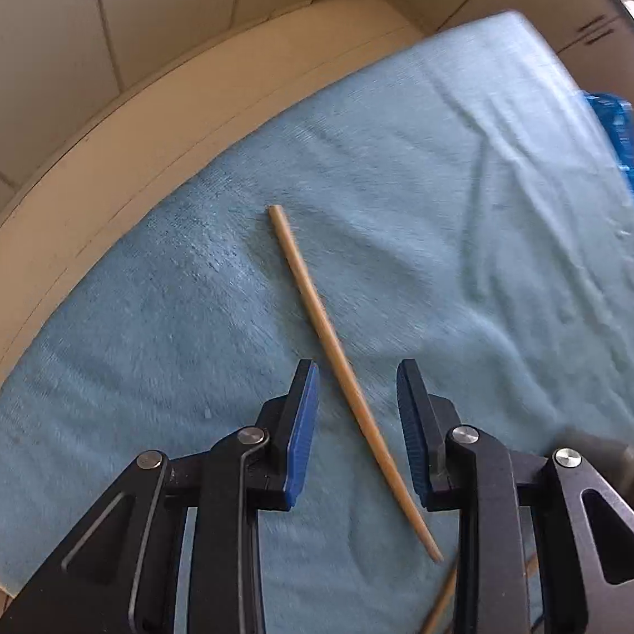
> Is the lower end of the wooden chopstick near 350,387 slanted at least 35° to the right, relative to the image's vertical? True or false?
False.
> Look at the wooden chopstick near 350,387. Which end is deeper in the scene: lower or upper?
The lower end.
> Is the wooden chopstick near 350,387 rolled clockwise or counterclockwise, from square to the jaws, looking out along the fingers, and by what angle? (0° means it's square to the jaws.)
Counterclockwise by 23°.
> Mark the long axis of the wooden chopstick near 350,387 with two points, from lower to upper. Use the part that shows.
437,562 and 273,204
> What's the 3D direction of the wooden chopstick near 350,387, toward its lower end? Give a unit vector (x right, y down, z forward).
x=0.39, y=0.91, z=0.14
